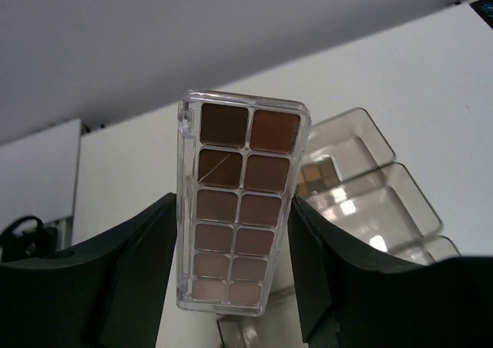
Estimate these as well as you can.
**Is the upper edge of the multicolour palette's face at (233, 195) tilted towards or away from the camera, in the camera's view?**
towards

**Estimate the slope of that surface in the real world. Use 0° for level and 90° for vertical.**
51 degrees

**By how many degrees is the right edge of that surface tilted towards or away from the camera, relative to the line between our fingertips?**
0 degrees

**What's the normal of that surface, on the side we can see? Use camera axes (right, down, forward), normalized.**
[0.00, 0.42, -0.91]

